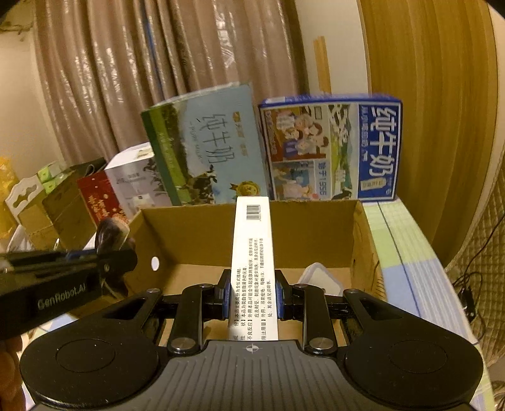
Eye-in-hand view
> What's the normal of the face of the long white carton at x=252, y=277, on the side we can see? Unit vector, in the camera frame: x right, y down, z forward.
(-0.02, -0.76, -0.64)
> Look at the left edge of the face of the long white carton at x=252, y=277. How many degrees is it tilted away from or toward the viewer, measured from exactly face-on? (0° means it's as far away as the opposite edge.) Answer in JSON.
{"direction": "away", "degrees": 2}
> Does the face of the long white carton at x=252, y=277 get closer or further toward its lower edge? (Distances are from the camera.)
Closer
